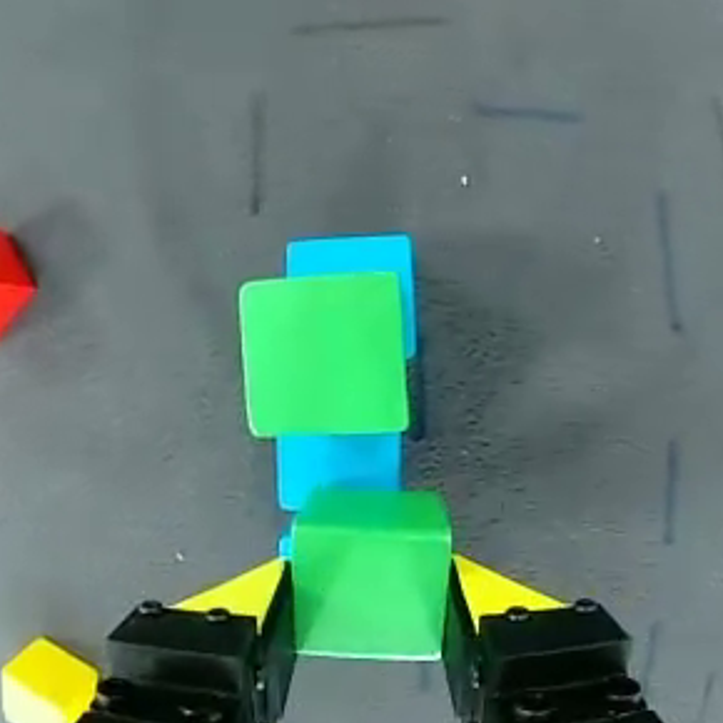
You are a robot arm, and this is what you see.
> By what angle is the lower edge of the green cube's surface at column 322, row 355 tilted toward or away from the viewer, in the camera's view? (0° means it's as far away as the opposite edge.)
away by 1 degree
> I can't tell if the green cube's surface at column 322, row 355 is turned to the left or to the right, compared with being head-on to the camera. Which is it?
left
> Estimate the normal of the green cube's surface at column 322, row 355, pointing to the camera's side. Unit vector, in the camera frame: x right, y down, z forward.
x=-0.09, y=0.04, z=-1.00
